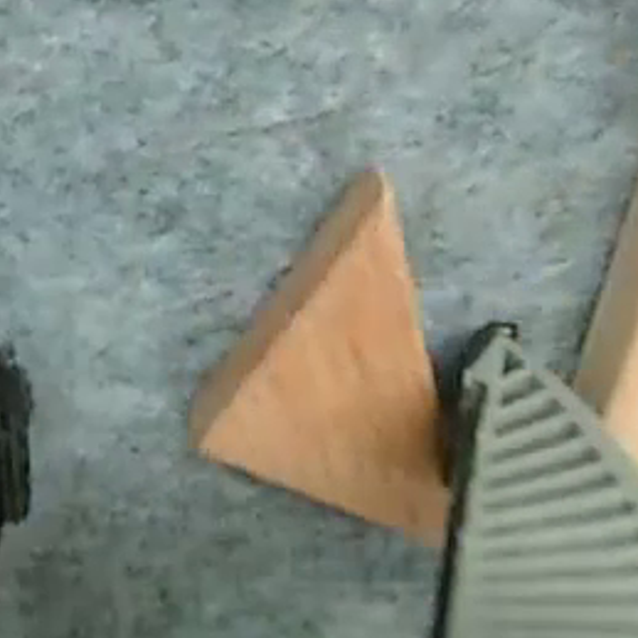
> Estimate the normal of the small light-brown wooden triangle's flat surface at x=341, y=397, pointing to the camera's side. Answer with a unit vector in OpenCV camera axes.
x=0.17, y=0.55, z=-0.82
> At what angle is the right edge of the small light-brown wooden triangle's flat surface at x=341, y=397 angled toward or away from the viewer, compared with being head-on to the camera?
away by 13°
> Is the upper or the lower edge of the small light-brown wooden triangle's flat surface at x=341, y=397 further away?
lower
